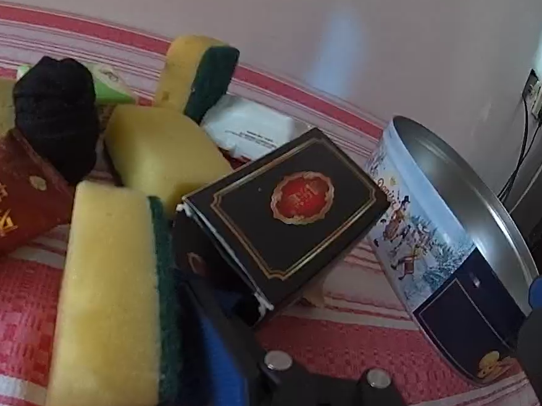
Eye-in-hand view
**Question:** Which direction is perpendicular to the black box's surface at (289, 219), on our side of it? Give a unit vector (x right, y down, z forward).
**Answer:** x=0.35, y=-0.58, z=-0.74

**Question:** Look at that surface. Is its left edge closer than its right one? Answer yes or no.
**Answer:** Yes.

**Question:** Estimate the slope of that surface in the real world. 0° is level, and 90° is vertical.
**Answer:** 17°.

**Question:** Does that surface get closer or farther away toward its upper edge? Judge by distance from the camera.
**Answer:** Farther away.

